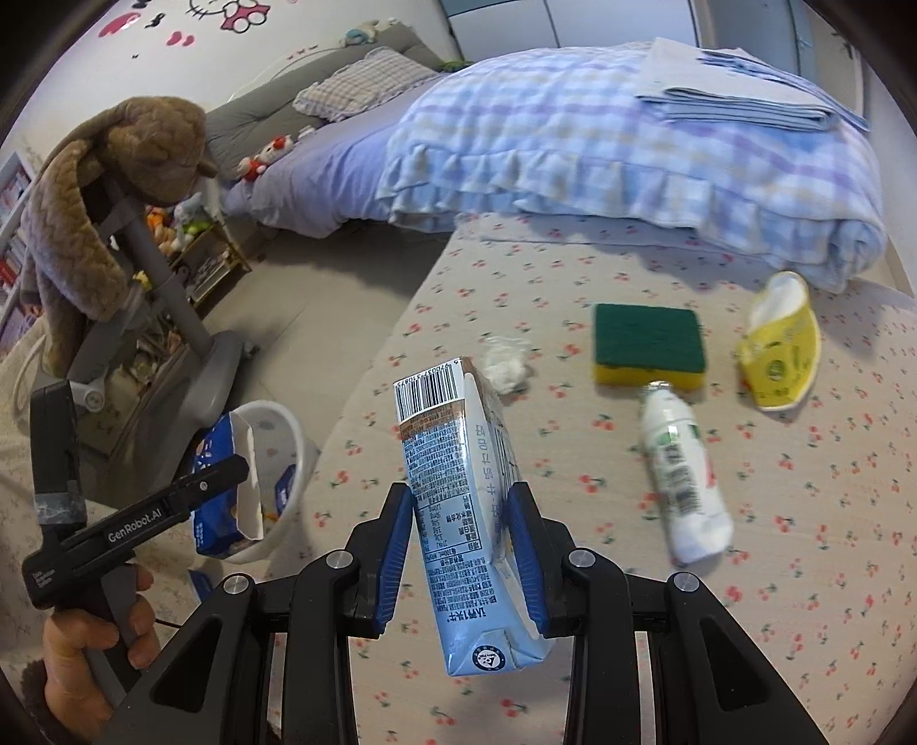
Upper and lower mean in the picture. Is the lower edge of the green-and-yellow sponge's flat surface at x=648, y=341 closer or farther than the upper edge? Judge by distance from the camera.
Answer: Closer.
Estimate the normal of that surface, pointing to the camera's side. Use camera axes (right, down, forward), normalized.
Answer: x=-0.29, y=-0.53, z=-0.79
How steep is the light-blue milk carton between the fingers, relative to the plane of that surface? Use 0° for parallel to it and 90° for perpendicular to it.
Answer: 4 degrees.
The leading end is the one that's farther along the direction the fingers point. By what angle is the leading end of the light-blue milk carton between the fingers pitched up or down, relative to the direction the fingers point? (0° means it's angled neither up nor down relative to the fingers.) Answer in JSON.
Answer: {"direction": "up", "degrees": 48}
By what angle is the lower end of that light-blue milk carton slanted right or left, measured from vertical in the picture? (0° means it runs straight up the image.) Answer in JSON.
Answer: {"direction": "right", "degrees": 8}
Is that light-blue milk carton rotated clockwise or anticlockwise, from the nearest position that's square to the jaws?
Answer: Anticlockwise.
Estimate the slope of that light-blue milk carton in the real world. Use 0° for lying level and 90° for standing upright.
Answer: 6 degrees.
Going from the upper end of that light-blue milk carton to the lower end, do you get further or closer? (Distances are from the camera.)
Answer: Closer.
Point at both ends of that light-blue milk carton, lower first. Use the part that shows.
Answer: x=487, y=676 and x=442, y=361
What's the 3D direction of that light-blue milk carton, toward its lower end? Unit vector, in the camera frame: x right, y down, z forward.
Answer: x=0.13, y=0.84, z=-0.53
